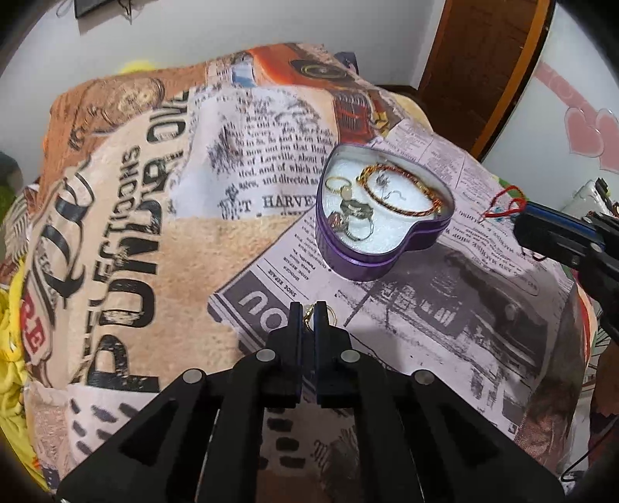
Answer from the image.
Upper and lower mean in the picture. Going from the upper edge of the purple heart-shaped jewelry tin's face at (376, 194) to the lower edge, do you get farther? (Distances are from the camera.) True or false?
false
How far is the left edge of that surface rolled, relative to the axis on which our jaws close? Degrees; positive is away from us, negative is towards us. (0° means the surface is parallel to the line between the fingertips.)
-1
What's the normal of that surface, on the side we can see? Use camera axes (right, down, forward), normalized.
x=0.03, y=-0.57, z=-0.82
